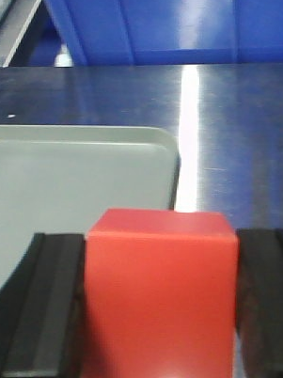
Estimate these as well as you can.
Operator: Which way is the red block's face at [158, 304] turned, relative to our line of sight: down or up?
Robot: down
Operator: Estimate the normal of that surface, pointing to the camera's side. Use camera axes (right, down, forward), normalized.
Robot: x=-0.01, y=0.21, z=-0.98
